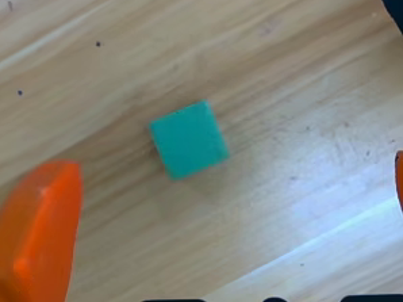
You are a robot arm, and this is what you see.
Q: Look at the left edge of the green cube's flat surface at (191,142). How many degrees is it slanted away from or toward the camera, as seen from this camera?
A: 4 degrees away
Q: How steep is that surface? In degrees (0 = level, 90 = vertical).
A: 2 degrees
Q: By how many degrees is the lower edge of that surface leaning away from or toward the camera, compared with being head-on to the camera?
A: 0 degrees
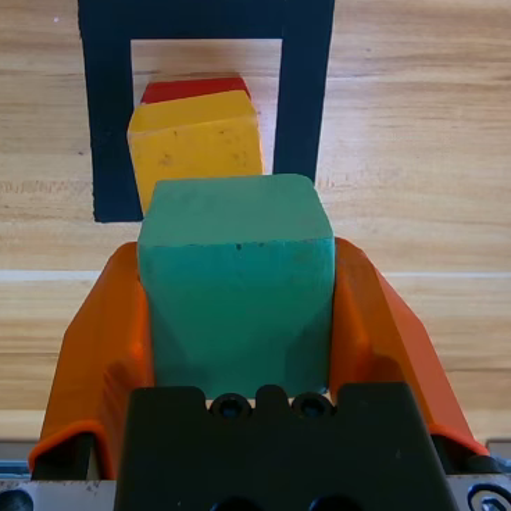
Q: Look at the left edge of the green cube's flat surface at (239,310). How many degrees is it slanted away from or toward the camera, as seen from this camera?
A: 3 degrees toward
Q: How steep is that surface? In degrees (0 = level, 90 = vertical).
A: 4 degrees
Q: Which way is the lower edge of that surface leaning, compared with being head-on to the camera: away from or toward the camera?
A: away
